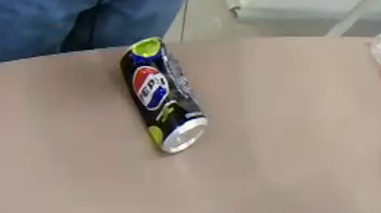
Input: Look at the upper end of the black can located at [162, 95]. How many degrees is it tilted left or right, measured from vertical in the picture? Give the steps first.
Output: Ends: upper [137, 43]; lower [189, 145]
Result: Left by 27°
